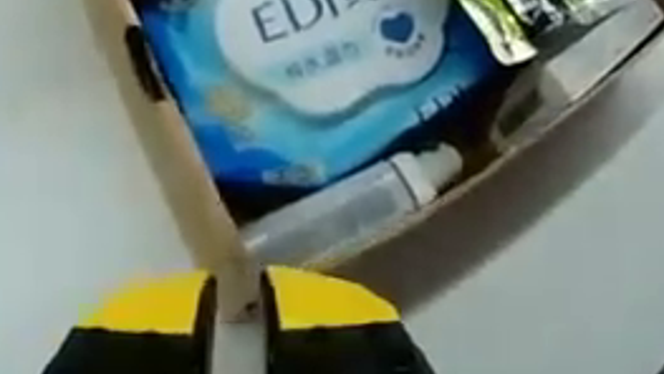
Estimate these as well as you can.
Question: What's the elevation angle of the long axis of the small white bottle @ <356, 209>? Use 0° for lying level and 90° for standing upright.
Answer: 0°

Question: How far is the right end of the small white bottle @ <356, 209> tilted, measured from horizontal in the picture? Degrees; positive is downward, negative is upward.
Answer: -26

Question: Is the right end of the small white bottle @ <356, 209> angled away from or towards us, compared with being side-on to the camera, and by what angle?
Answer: away by 24°

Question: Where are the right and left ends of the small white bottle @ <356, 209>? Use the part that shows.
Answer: <460, 154> and <249, 258>

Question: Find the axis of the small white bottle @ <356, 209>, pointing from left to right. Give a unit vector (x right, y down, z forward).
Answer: (0.85, -0.38, 0.37)

